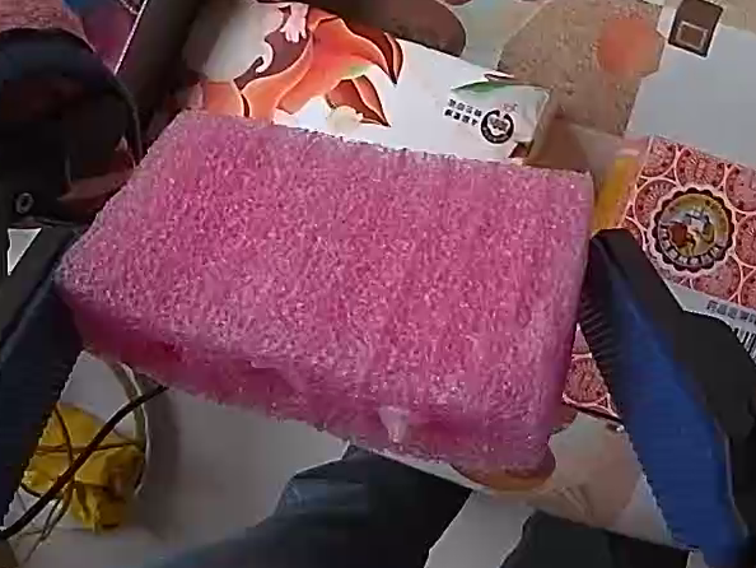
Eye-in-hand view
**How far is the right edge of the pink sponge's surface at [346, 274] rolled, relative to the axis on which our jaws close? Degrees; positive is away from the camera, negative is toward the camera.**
-5

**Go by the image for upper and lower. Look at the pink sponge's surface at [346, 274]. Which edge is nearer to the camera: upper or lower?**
The lower edge

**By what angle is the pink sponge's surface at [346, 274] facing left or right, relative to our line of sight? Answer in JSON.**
{"direction": "left", "degrees": 5}

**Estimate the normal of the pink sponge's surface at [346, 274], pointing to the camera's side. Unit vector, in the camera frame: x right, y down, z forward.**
(-0.04, -0.62, -0.78)

